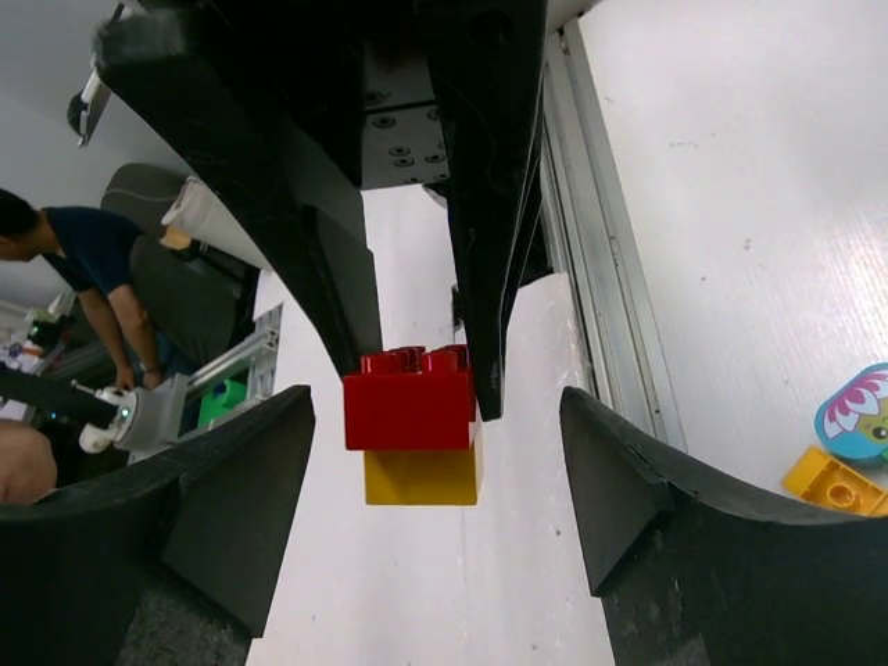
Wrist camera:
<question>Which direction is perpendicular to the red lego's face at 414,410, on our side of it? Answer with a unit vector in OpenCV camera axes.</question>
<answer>[-0.13, -0.03, -0.99]</answer>
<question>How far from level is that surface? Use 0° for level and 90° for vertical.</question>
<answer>41 degrees</answer>
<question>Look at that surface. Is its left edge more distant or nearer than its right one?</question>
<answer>more distant</answer>
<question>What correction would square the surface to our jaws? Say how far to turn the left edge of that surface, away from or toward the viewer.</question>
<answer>turn it 6 degrees toward the viewer</answer>
